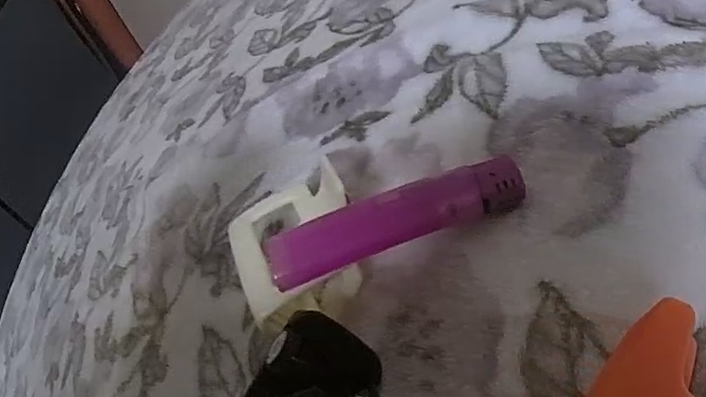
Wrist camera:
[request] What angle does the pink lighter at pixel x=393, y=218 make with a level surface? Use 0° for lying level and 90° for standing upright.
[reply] 21°
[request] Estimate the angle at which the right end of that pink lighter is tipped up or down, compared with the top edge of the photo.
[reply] 21° up
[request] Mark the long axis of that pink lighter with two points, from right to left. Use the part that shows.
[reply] x=522, y=174 and x=269, y=269
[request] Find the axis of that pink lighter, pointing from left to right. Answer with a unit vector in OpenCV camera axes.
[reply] (0.95, -0.31, -0.01)
